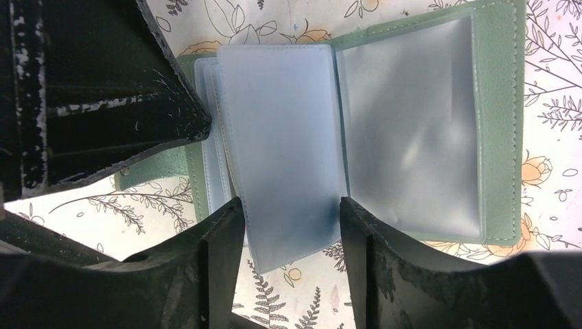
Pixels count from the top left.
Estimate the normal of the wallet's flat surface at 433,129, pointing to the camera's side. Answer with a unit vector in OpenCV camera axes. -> [-0.49, 0.10, -0.86]
